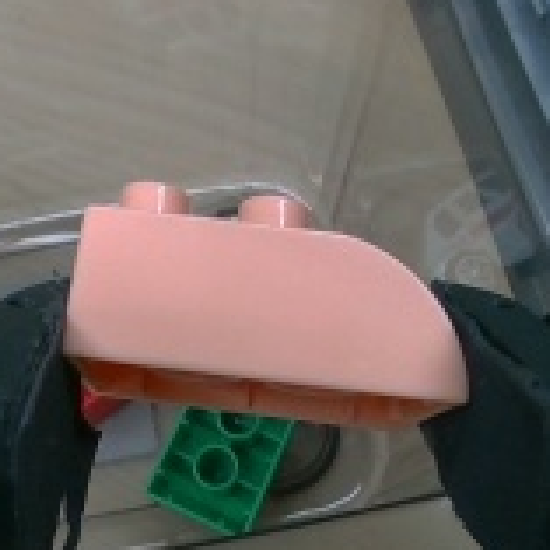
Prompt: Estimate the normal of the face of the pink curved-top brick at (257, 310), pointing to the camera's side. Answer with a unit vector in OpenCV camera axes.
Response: x=0.11, y=-0.40, z=-0.91

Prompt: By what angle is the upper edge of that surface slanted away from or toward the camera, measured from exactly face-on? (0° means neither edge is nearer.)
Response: Away by 21 degrees

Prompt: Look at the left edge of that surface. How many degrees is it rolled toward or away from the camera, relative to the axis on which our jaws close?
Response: 0 degrees

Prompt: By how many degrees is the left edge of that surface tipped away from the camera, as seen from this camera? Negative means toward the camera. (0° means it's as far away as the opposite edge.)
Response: -5

